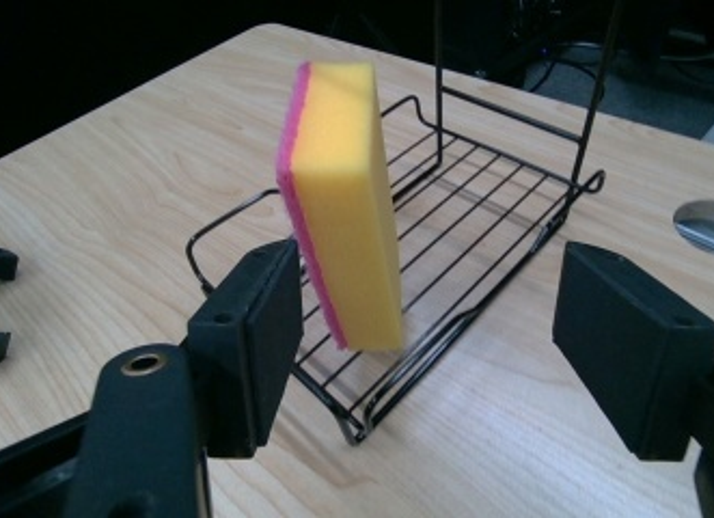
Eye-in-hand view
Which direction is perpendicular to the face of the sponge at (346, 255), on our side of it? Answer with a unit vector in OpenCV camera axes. x=-0.10, y=0.76, z=-0.65
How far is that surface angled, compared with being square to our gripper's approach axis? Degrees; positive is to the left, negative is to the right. 3
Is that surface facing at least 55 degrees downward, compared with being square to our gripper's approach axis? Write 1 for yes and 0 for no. 0
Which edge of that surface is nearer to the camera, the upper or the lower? The upper edge
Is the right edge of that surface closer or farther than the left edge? Closer
